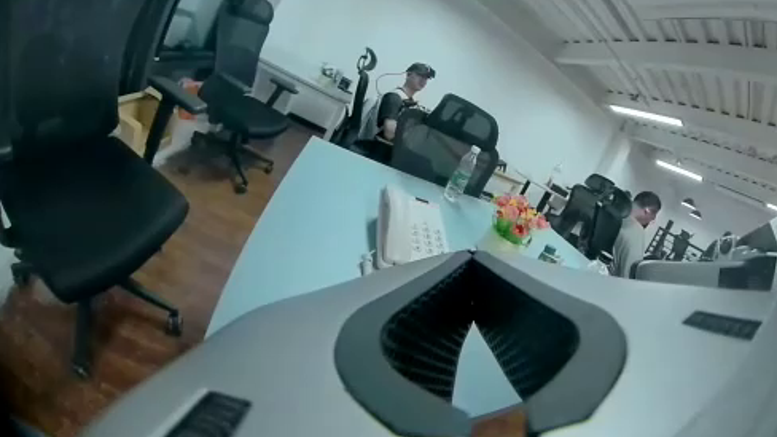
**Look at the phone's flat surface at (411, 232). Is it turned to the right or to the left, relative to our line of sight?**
to the right

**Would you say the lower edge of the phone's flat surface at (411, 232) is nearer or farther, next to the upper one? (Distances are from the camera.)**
nearer

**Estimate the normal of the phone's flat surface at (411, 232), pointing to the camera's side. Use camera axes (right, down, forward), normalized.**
[0.39, -0.61, -0.69]

